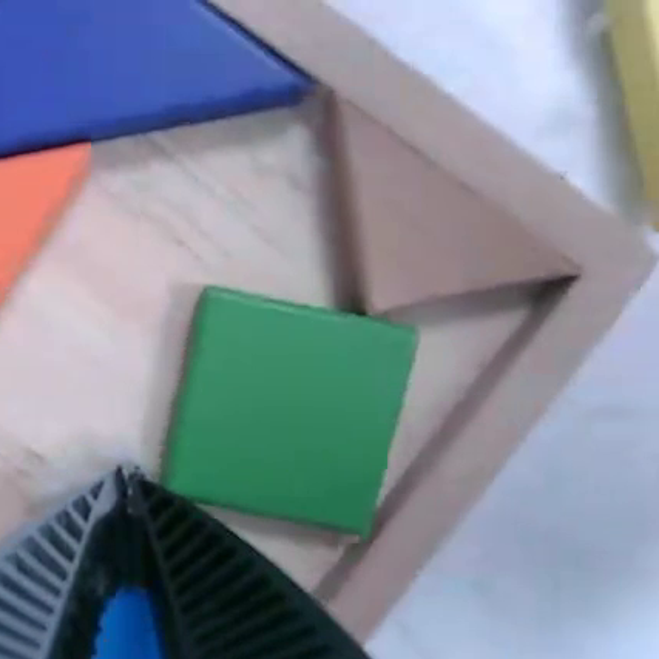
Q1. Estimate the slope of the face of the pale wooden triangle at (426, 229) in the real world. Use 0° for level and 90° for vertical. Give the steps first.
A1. Normal (right, down, forward): [0.23, 0.05, -0.97]
Up: [0.24, 0.06, -0.97]
Result: 1°

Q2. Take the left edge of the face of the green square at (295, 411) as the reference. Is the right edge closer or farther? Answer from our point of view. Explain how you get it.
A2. Normal (right, down, forward): [0.24, 0.06, -0.97]
Result: Farther

